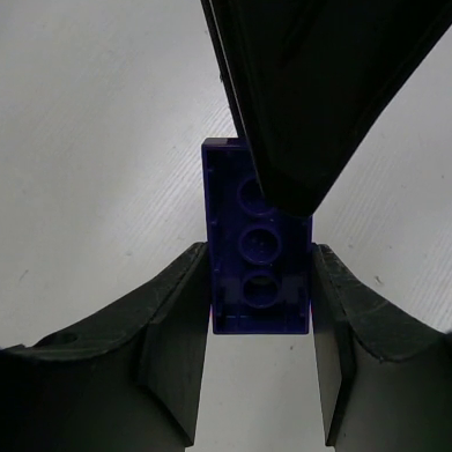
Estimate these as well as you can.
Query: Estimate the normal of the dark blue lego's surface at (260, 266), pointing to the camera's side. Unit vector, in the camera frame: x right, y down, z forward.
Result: [-0.07, 0.37, -0.93]
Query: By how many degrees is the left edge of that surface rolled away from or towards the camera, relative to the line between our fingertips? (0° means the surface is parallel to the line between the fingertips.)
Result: 2 degrees towards
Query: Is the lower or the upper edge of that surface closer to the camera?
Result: upper
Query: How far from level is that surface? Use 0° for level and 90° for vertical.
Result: 34 degrees
